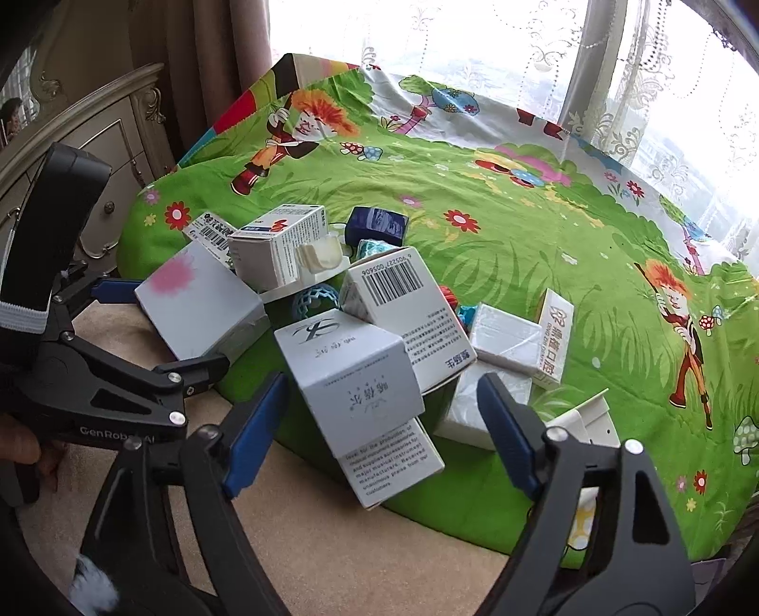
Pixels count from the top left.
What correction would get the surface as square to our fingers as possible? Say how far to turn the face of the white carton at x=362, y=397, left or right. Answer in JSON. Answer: {"turn": "left", "degrees": 27}
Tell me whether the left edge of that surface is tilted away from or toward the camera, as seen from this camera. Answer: Toward.
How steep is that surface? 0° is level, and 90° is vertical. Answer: 44 deg.
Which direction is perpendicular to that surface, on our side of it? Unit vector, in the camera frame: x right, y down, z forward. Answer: [0.43, 0.06, -0.90]
